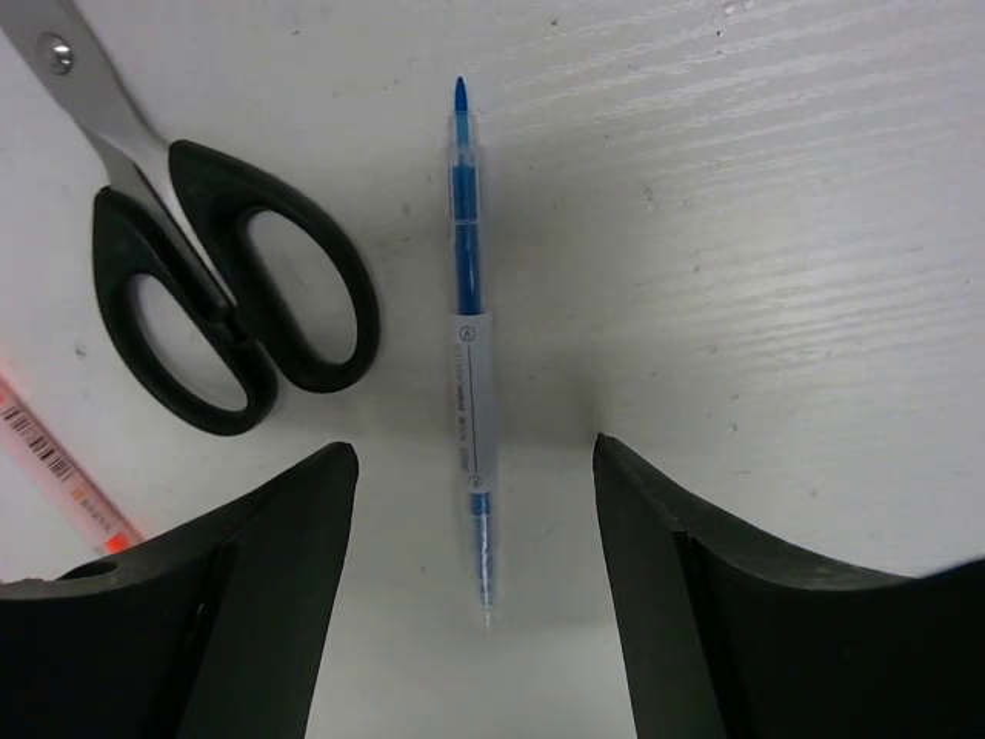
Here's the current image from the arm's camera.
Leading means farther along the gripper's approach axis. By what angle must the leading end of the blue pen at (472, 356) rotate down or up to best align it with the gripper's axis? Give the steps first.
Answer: Ends: upper (459, 79); lower (486, 627)
Axis, lower to upper (right, down, forward): [-0.03, -0.89, -0.46]
Fingers: [0.00, -0.76, 0.65]
Result: Turn it down by 68°.
